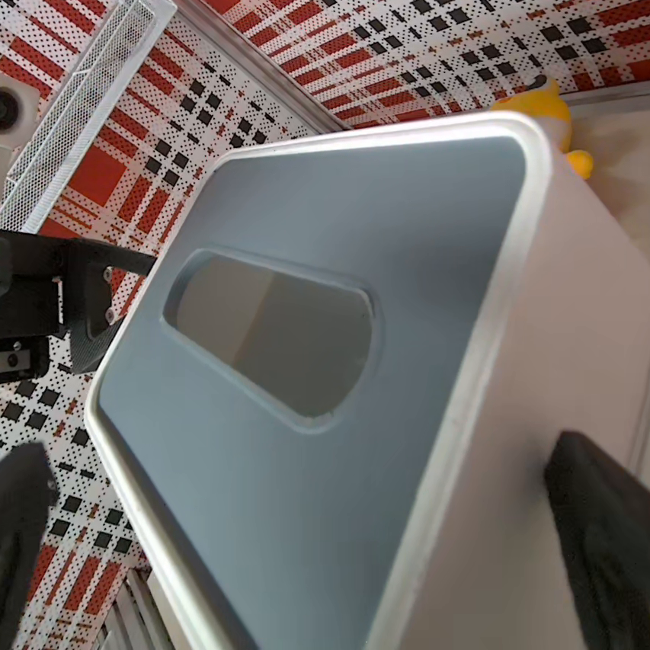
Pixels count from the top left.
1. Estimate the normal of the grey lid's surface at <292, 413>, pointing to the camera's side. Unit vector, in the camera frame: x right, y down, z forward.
(-0.69, -0.40, -0.61)
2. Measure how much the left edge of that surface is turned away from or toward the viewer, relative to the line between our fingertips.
away from the viewer by 47 deg
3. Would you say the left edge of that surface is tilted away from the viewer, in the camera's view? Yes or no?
yes
